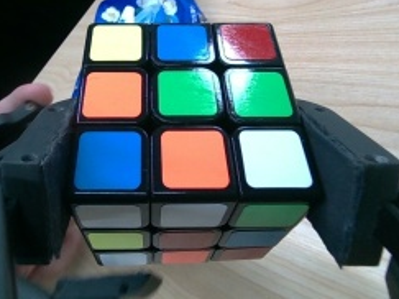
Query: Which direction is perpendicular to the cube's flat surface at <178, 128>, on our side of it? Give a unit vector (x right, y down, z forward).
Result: [0.13, -0.47, -0.87]
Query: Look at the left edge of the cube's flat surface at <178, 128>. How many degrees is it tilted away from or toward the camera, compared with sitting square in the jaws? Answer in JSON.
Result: {"direction": "toward", "degrees": 1}
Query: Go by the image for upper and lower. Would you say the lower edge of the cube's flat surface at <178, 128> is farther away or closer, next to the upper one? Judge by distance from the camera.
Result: closer
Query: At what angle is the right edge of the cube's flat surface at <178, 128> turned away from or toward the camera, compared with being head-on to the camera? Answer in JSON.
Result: {"direction": "away", "degrees": 5}
